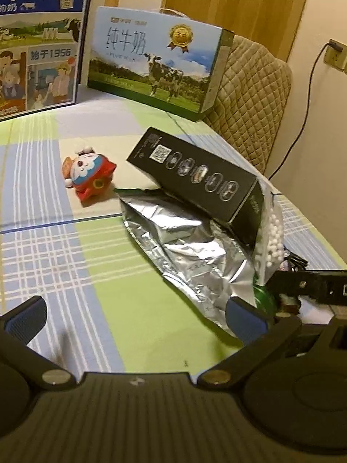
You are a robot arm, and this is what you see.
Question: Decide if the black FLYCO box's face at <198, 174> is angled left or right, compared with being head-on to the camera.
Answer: Left.

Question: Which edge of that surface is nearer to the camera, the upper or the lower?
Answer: Lower.

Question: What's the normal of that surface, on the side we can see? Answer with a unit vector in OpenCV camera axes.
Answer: x=-0.40, y=-0.28, z=-0.87

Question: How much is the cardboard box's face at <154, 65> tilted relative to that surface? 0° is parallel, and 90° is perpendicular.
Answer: 51 deg.

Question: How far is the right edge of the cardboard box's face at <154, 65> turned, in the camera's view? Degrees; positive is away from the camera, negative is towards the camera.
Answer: -25

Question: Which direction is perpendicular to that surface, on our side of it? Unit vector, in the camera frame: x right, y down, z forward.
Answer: x=-0.38, y=0.56, z=-0.73

